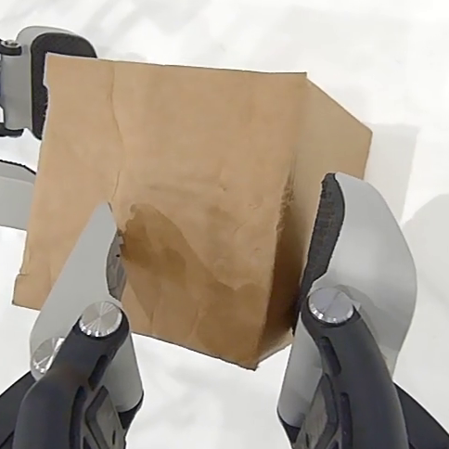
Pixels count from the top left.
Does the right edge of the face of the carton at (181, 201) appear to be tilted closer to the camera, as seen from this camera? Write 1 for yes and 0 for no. 1
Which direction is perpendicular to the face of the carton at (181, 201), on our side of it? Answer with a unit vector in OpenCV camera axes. (-0.37, 0.03, -0.93)
